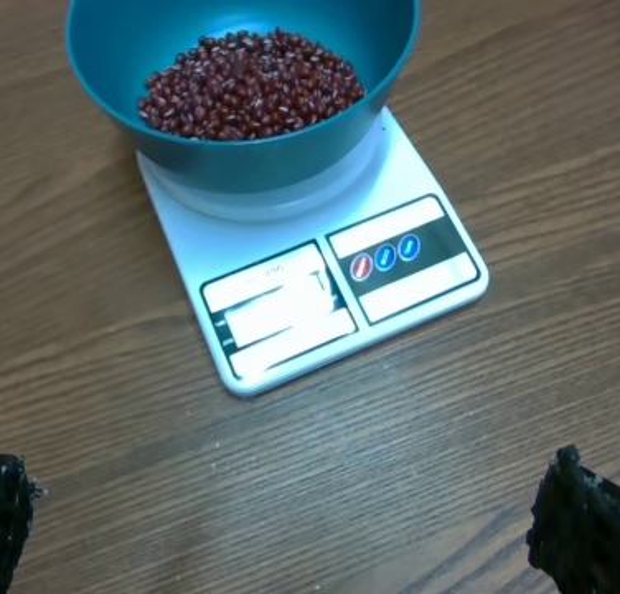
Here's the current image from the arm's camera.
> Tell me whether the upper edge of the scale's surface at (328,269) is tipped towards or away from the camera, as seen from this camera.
Away from the camera.
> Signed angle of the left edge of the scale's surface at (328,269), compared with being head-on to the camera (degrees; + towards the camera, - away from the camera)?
3
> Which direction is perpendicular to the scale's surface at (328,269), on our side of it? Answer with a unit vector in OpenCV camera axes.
x=0.02, y=-0.32, z=-0.95
